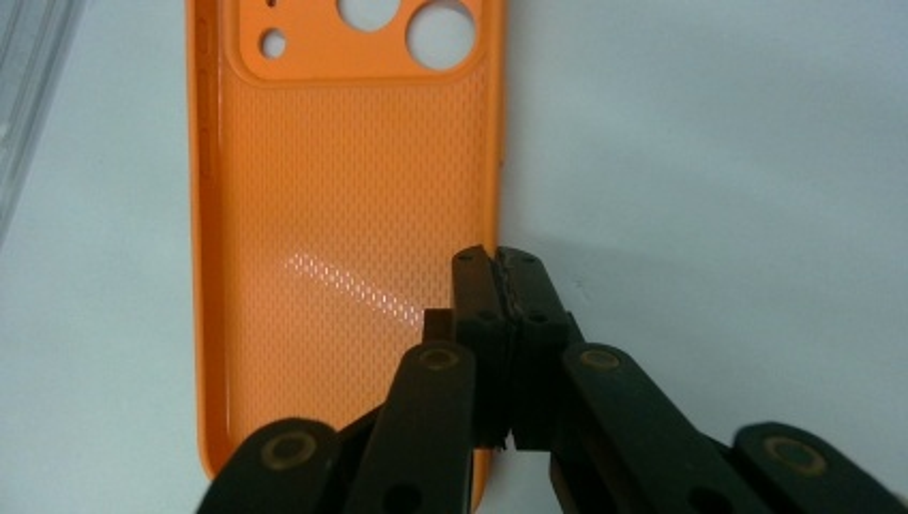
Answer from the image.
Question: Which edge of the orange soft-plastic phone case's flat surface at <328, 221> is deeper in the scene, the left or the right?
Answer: left

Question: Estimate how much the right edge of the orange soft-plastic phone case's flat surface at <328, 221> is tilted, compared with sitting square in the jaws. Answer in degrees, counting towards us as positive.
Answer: 10

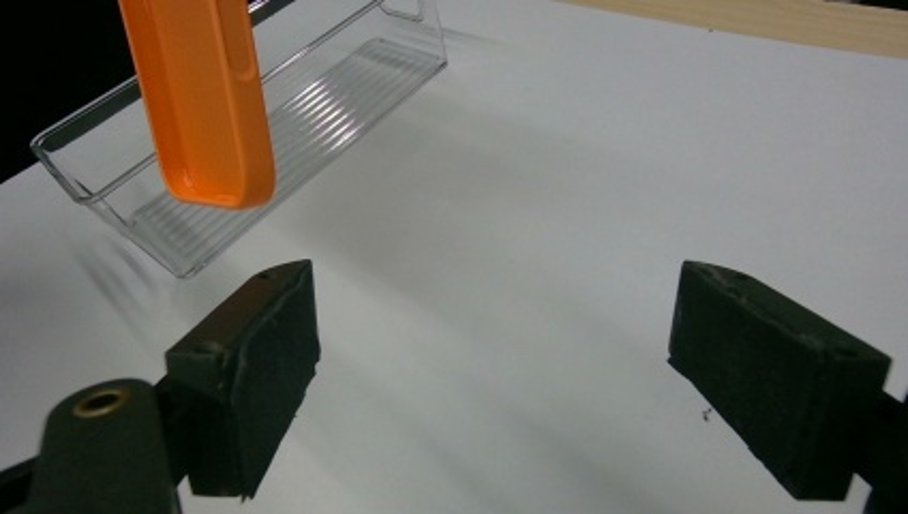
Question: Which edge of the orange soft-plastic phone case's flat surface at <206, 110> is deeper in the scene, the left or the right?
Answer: left

